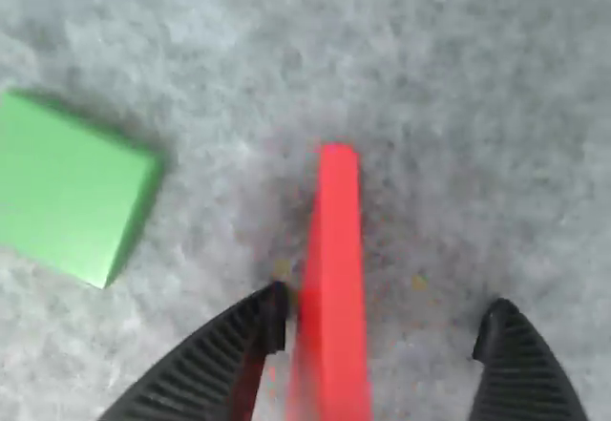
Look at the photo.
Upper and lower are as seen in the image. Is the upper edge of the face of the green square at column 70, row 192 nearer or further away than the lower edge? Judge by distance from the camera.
nearer
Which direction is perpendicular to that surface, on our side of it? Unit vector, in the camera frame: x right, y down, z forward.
[0.02, 0.25, -0.97]
